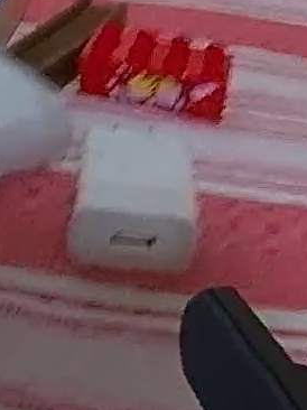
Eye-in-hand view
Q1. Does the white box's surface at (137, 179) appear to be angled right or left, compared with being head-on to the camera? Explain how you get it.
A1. Normal (right, down, forward): (0.15, -0.79, -0.59)
Result: Right.

